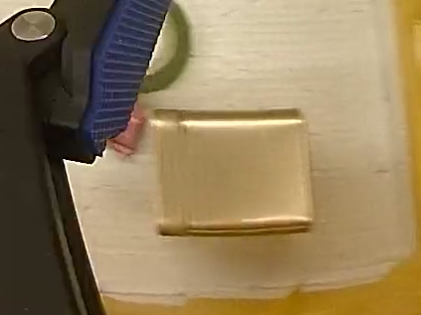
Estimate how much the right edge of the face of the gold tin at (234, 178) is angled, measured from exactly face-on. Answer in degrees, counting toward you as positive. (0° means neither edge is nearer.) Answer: -3
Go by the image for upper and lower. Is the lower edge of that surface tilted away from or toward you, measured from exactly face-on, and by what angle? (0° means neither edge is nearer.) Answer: 2 deg away from me
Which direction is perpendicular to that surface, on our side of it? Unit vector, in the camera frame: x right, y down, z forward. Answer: x=0.02, y=0.00, z=-1.00
